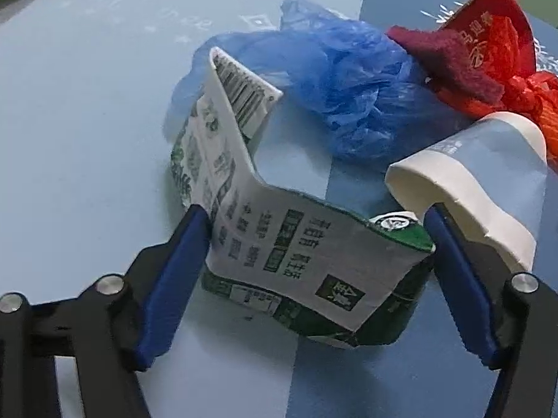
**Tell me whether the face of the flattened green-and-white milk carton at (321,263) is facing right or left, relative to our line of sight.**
left

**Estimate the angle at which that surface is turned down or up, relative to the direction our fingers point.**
down by 5°

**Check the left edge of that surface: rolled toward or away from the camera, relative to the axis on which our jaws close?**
away from the camera

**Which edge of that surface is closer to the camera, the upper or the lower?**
the upper edge

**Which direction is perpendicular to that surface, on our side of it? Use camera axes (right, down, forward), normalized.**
x=-0.28, y=0.56, z=-0.78

